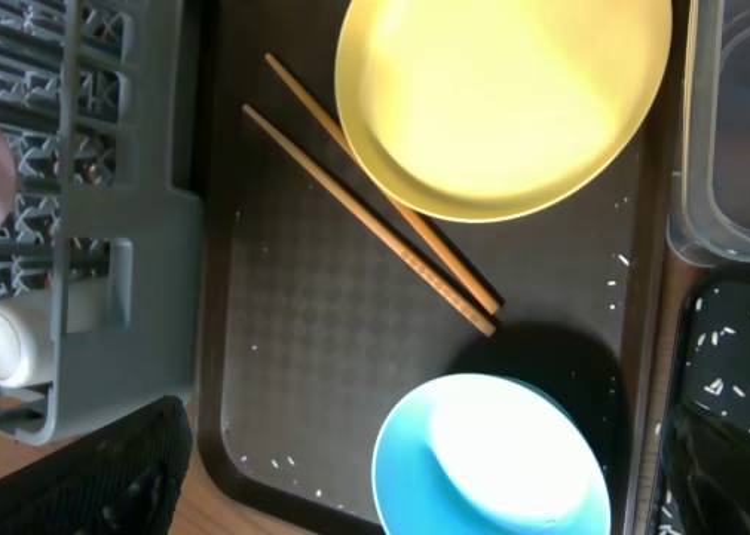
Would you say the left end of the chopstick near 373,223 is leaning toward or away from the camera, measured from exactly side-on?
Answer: Away
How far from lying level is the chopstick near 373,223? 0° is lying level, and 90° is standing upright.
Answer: 1°
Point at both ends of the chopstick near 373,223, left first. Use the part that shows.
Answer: 243,105 and 492,333
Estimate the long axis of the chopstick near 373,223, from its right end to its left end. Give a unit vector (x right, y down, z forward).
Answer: x=-0.67, y=-0.64, z=0.38
